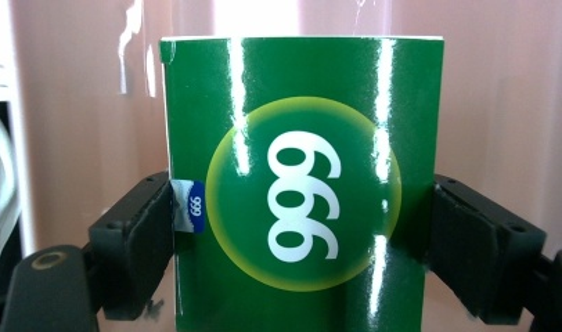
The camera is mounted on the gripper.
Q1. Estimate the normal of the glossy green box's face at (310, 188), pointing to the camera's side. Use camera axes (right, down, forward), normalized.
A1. x=0.01, y=0.15, z=-0.99

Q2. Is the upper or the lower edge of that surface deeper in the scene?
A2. lower

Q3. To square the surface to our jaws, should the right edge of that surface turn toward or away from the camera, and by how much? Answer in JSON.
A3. {"turn": "away", "degrees": 2}

